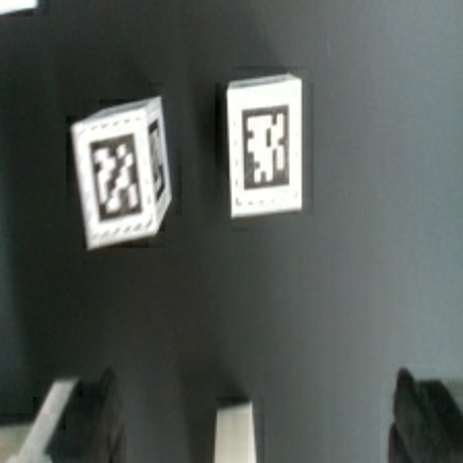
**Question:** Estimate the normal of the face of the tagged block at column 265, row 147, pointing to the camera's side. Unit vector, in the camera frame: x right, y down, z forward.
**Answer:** [-0.01, 0.27, -0.96]

